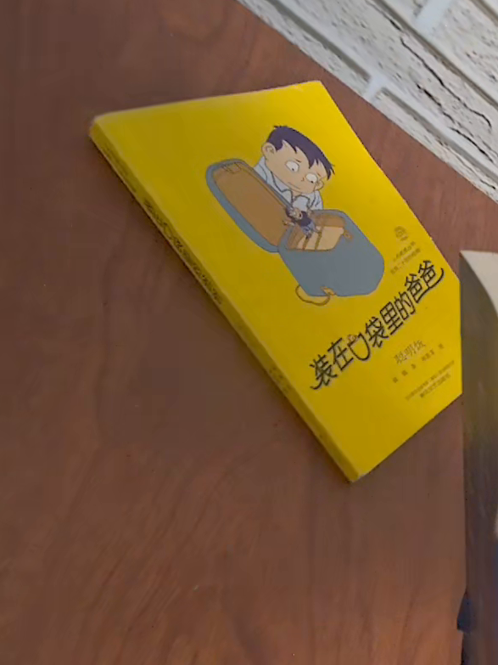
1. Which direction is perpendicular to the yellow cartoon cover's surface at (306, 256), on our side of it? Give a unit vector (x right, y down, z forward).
(0.29, -0.41, -0.86)
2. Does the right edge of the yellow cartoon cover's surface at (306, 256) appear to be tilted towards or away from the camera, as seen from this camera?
away
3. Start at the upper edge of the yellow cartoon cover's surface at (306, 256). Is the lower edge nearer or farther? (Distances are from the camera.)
nearer
